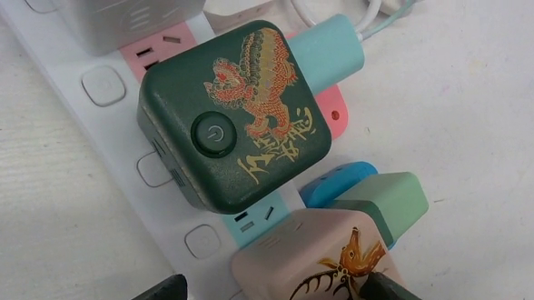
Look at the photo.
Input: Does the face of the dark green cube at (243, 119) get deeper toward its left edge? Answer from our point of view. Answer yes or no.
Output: no
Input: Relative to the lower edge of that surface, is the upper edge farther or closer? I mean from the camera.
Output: farther
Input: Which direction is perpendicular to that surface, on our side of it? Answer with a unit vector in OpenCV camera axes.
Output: [0.25, -0.11, -0.96]
